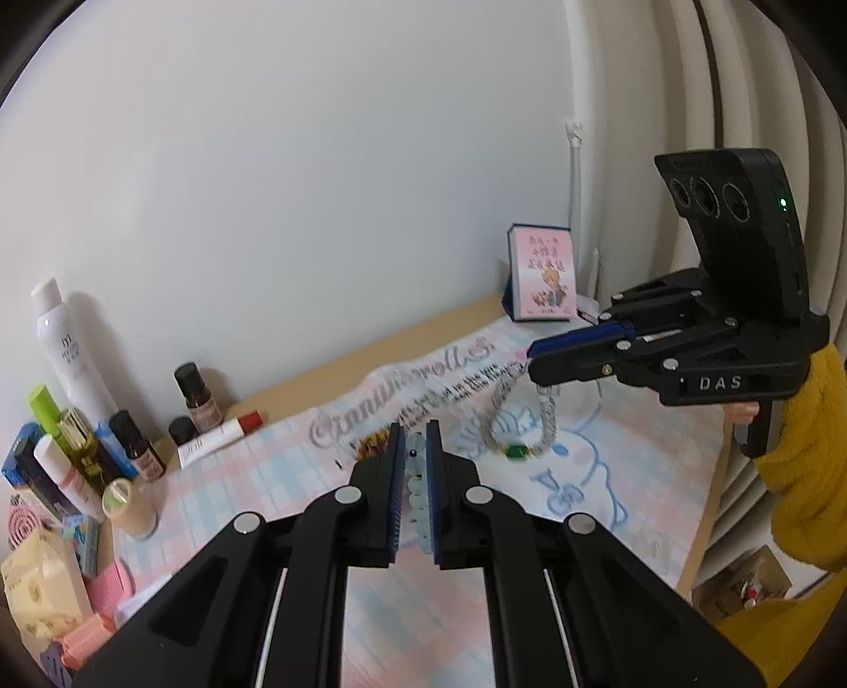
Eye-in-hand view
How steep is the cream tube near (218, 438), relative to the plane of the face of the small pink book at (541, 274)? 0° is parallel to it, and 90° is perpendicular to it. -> 29°
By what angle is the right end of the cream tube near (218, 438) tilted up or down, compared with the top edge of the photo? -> Up by 26°
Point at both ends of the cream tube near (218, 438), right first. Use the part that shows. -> (261, 417) and (177, 458)
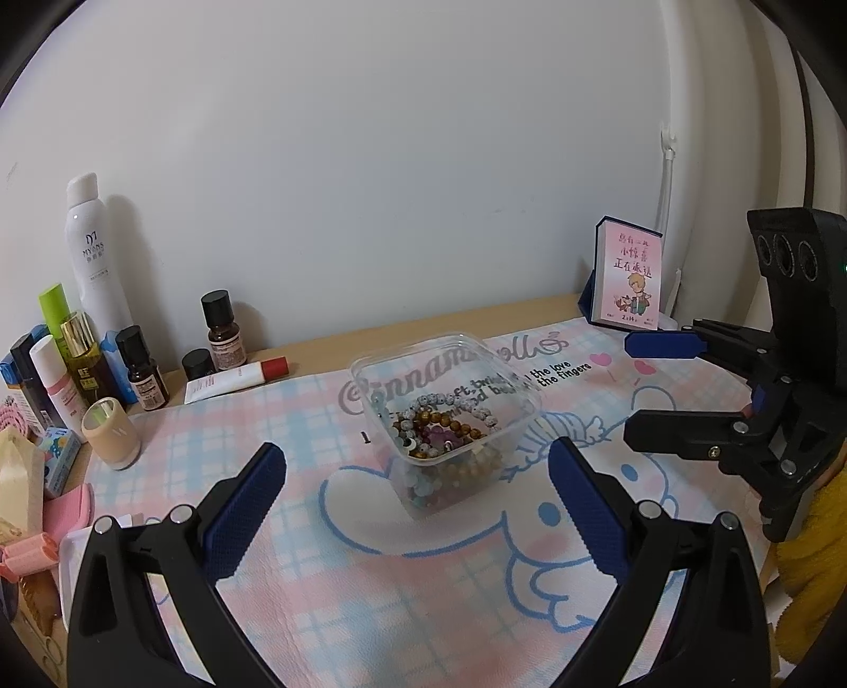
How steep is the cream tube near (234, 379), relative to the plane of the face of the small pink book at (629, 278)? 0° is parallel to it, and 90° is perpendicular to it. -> 30°
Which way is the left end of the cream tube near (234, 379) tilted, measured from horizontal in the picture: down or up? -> Down
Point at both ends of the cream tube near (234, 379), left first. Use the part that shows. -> (182, 394) and (287, 365)
